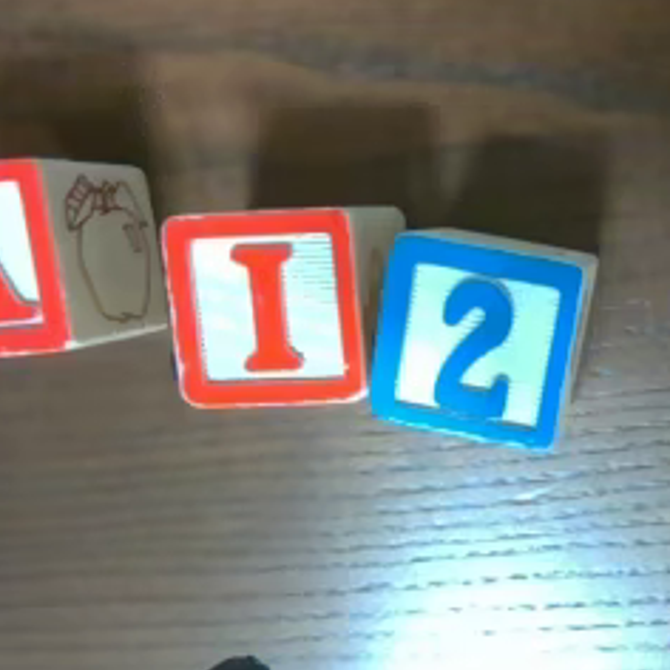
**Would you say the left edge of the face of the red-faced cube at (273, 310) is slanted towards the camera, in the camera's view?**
No.

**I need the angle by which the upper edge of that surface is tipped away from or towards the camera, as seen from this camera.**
6 degrees towards.

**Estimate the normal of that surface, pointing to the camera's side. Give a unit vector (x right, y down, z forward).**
x=-0.32, y=0.12, z=-0.94

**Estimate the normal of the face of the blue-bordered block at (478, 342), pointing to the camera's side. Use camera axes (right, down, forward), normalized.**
x=-0.35, y=0.13, z=-0.93

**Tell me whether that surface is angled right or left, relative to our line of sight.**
Left.

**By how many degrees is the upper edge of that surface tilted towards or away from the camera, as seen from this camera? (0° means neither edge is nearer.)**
8 degrees towards.

